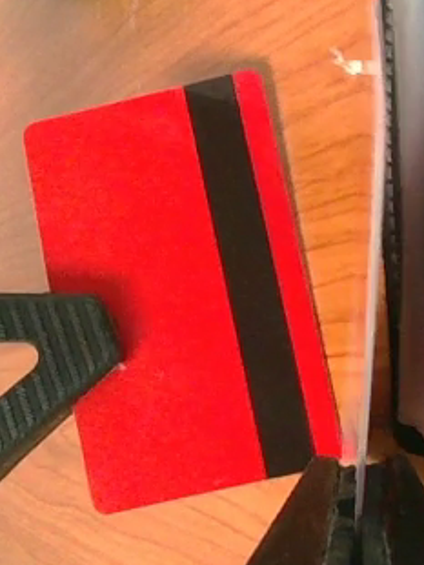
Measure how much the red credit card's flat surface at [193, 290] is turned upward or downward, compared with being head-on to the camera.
3° up

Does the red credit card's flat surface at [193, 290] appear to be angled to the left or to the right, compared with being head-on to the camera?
left

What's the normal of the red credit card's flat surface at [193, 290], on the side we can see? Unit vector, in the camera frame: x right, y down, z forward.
(-0.19, -0.07, -0.98)

